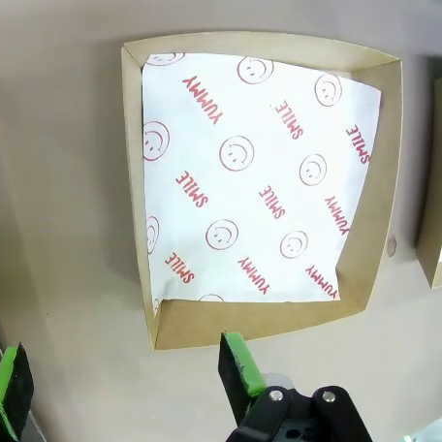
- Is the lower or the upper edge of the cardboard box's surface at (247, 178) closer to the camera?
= The upper edge.
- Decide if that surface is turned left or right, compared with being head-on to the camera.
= Right.
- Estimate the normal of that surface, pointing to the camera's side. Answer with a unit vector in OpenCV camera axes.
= (0.27, 0.39, -0.88)
